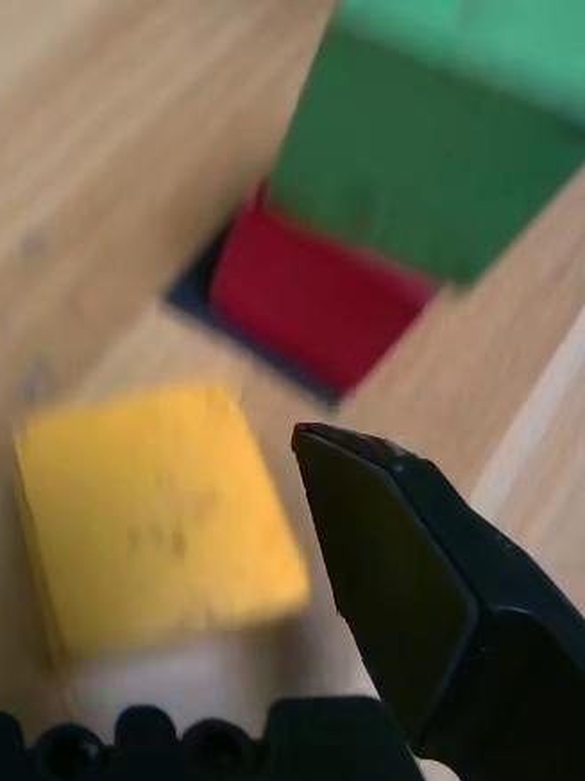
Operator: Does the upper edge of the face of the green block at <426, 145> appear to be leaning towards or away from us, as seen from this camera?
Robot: Towards us.
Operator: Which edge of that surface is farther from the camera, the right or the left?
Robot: The left edge.
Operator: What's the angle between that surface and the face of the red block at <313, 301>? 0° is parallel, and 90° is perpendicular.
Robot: 4°.
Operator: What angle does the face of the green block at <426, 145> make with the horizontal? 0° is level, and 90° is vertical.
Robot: 89°.
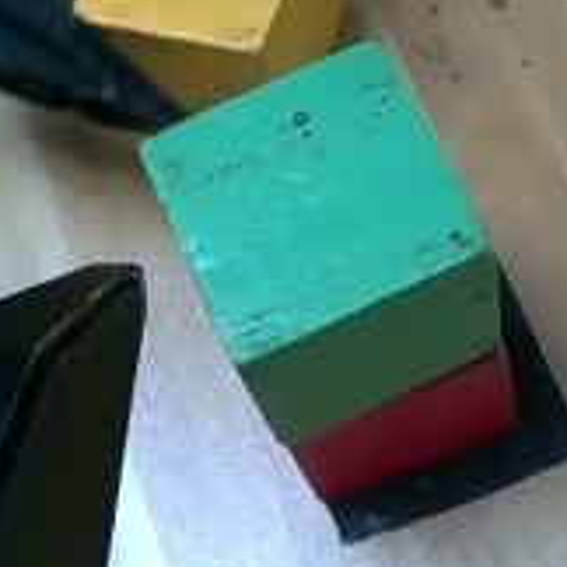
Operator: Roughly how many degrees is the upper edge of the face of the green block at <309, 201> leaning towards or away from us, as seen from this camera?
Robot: 29° away from us.
